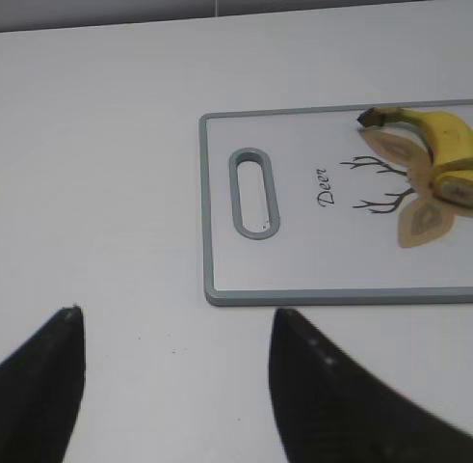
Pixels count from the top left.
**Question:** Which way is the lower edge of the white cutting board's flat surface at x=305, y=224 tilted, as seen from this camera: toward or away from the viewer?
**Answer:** Toward

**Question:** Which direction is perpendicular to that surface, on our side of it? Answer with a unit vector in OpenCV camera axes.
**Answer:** [0.02, -0.60, -0.80]

